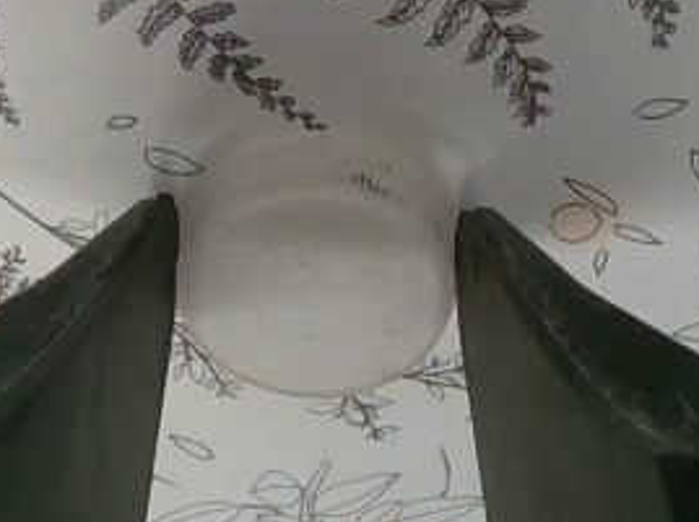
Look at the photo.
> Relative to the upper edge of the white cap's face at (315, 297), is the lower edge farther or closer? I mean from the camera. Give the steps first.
Normal (right, down, forward): (-0.01, 0.57, -0.82)
Result: farther
